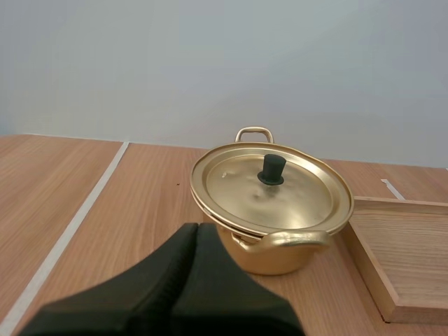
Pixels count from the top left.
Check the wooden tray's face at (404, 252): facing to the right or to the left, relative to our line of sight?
right
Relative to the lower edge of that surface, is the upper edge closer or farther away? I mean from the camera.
farther away
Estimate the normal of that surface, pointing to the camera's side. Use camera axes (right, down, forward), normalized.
x=0.09, y=-0.85, z=-0.52
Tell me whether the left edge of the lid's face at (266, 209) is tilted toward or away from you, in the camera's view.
toward
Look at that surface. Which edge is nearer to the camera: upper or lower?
lower
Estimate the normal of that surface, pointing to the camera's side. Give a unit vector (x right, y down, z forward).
x=0.09, y=-0.85, z=-0.51
